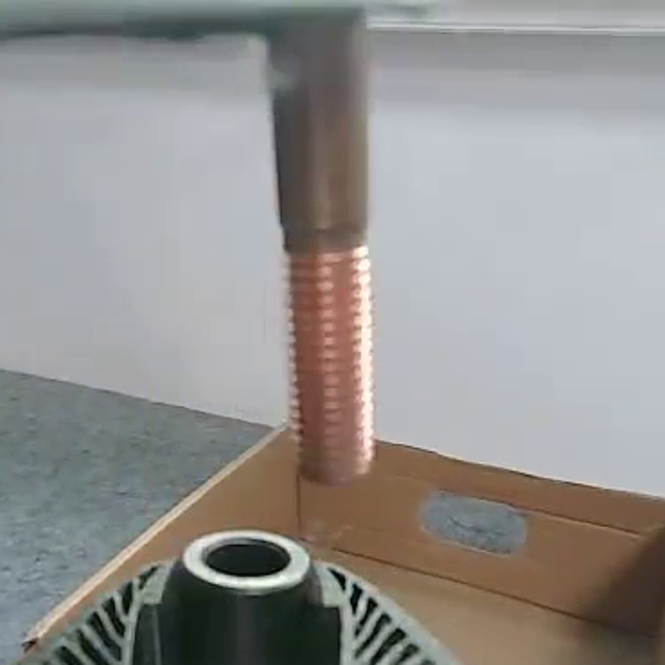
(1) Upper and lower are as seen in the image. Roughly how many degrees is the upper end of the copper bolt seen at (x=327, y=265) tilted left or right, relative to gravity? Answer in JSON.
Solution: {"direction": "left", "degrees": 5}
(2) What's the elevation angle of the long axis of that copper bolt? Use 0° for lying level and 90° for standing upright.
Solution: 84 degrees
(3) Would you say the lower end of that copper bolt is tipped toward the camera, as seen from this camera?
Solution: No
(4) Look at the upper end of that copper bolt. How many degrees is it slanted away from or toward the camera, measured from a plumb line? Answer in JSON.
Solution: {"direction": "away", "degrees": 4}
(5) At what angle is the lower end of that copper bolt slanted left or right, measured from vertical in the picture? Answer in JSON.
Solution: {"direction": "right", "degrees": 2}
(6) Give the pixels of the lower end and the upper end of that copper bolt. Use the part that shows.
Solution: (x=336, y=484) and (x=316, y=18)
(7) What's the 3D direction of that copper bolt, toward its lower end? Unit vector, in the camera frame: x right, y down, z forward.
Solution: x=0.04, y=0.97, z=0.23
